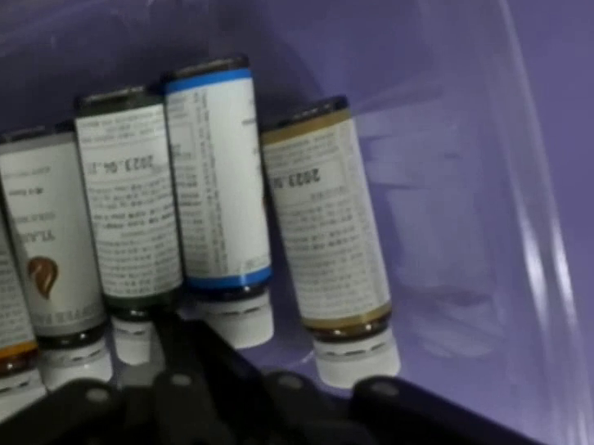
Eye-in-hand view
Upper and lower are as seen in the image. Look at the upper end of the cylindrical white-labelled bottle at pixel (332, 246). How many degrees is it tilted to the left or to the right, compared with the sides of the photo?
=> 11° to the left.
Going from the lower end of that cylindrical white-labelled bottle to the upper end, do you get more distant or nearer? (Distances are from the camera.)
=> Nearer.
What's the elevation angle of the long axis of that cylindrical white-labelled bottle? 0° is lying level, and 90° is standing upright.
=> 2°.
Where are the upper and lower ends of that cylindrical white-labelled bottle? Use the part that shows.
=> (305, 105) and (360, 386)
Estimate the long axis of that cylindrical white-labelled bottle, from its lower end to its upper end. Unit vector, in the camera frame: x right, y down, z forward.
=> [-0.21, -0.96, -0.20]
